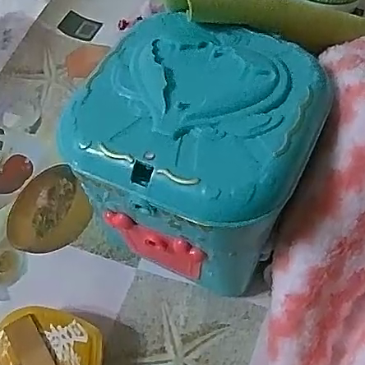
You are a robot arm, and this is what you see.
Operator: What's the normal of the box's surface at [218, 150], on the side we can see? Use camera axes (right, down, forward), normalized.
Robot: [-0.07, -0.48, -0.88]
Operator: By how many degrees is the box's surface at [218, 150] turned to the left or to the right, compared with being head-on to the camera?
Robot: to the left by 1°
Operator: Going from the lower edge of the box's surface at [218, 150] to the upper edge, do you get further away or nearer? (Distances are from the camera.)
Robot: further away
